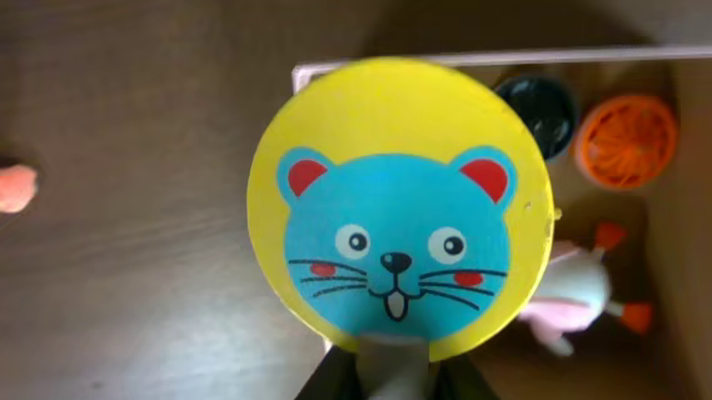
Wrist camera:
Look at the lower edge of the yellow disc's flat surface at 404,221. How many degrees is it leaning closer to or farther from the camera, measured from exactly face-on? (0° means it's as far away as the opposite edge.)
farther from the camera by 17 degrees
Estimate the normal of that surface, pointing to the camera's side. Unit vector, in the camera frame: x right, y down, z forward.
[-0.24, 0.24, -0.94]
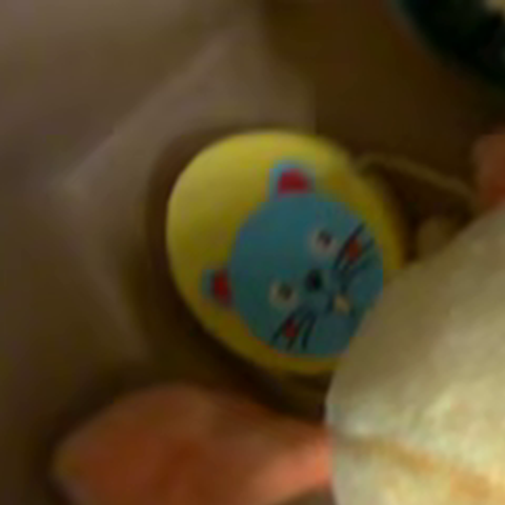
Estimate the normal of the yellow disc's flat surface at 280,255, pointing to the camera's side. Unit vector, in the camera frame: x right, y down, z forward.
[-0.43, 0.16, -0.89]
